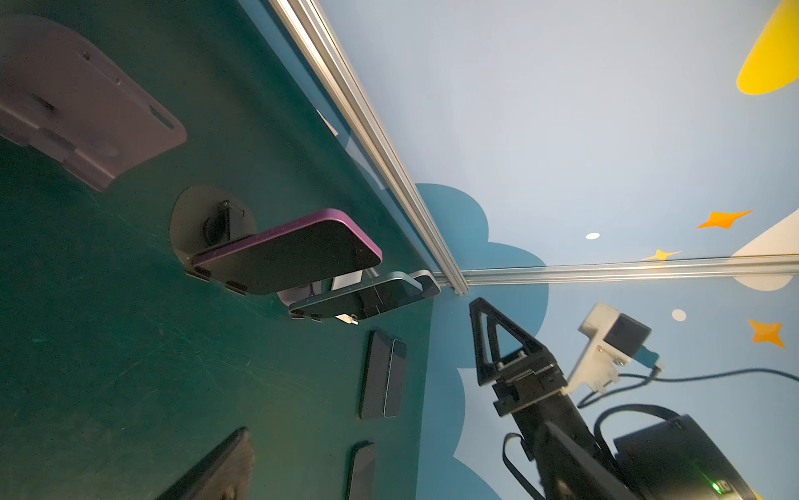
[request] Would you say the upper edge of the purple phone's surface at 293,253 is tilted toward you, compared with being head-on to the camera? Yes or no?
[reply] Yes
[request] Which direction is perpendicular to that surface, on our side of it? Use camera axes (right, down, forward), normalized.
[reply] [0.03, 0.87, -0.49]
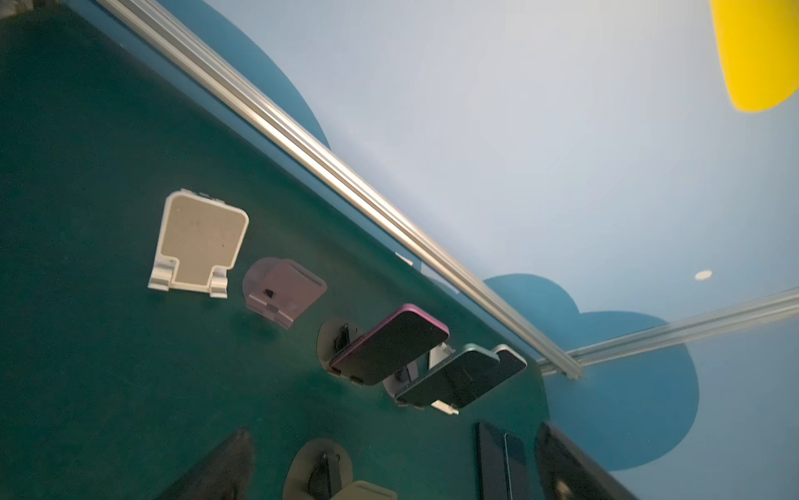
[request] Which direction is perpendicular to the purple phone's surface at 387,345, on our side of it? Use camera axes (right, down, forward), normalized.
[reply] [0.00, 0.62, -0.79]
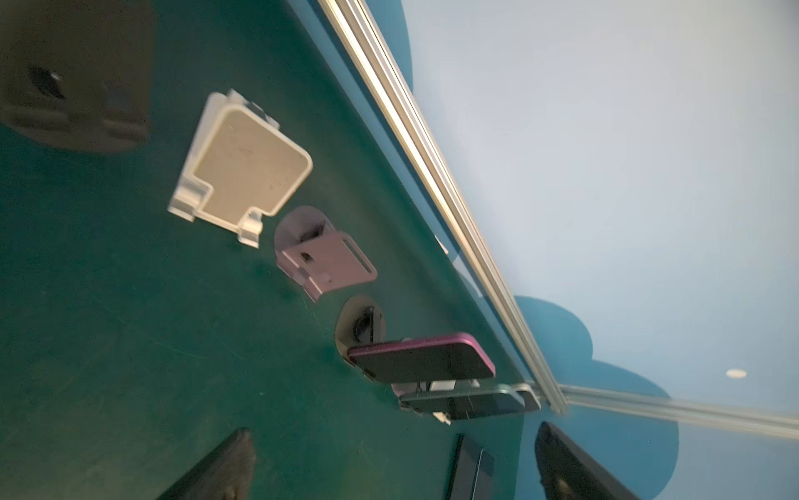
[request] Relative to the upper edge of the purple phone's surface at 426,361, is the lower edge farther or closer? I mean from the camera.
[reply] Farther
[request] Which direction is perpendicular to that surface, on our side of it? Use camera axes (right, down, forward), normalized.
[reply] [-0.21, 0.69, -0.70]
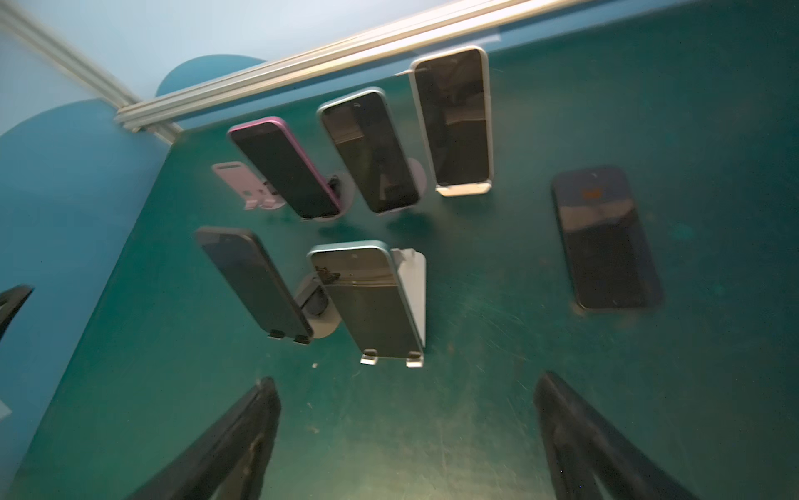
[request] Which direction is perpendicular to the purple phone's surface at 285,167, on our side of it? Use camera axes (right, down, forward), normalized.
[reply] [-0.11, 0.85, -0.51]
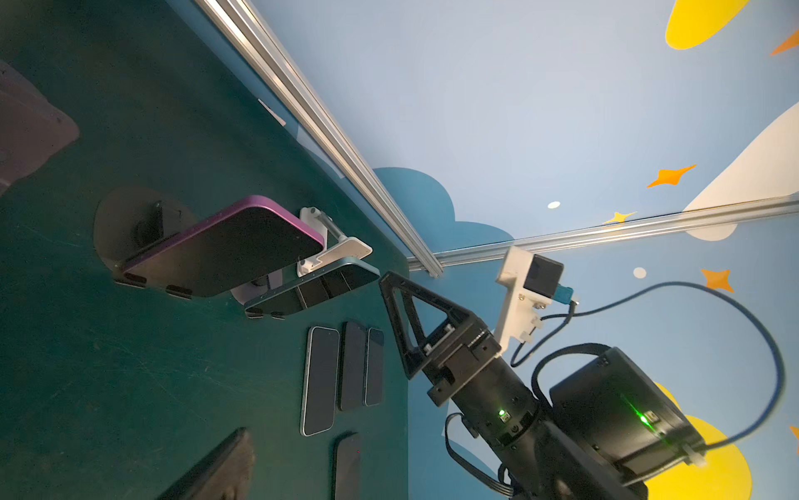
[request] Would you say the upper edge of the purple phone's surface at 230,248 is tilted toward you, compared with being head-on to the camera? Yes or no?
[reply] Yes
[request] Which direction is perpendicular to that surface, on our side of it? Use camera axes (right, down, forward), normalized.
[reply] [0.14, 0.87, -0.46]
